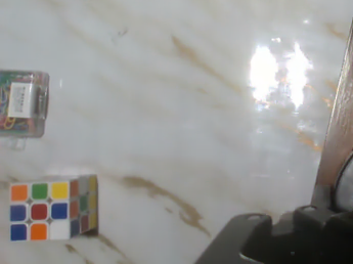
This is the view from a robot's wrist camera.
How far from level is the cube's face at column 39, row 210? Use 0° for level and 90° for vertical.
4 degrees.
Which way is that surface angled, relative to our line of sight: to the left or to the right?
Left.
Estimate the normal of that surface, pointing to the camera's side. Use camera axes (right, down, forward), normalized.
x=-0.24, y=-0.01, z=-0.97
